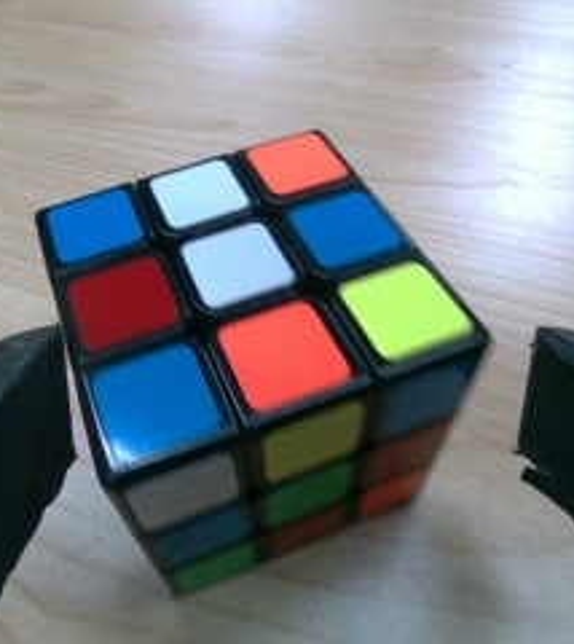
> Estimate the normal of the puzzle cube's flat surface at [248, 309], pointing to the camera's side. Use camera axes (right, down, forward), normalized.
[0.01, -0.58, -0.81]
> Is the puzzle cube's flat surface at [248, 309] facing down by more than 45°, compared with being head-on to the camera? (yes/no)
No.
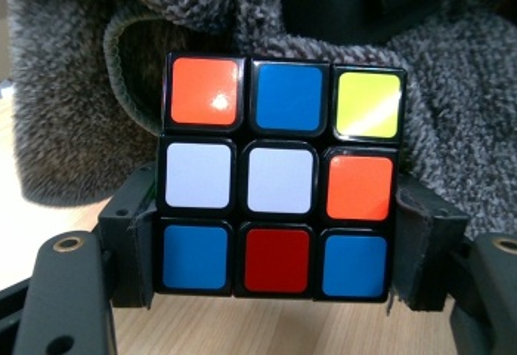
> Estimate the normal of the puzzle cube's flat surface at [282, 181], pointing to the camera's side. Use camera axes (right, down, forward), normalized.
[0.07, 0.07, -1.00]
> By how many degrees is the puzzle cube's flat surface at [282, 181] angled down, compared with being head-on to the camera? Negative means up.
5
